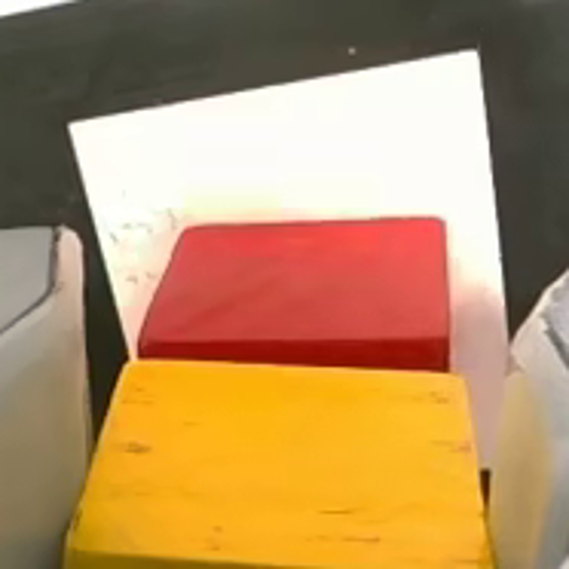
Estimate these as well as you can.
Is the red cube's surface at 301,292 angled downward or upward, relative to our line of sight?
Upward.

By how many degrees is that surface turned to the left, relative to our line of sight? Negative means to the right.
6

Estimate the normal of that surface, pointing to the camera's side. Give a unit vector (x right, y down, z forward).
x=-0.06, y=-0.88, z=-0.47

